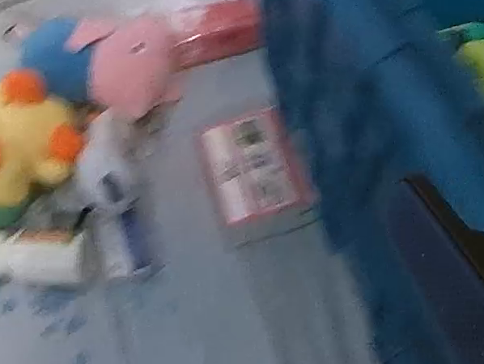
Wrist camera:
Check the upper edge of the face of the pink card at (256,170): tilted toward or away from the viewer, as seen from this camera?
Away.

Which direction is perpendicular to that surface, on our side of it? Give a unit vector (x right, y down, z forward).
(-0.04, -0.49, -0.87)

